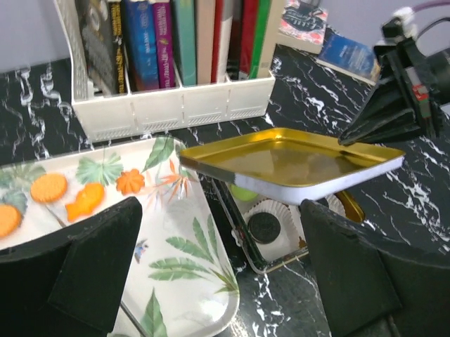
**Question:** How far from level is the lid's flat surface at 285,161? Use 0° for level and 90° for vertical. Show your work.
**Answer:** Normal (right, down, forward): (-0.04, -0.95, -0.30)
Up: (0.11, -0.56, -0.82)
Result: 39 degrees

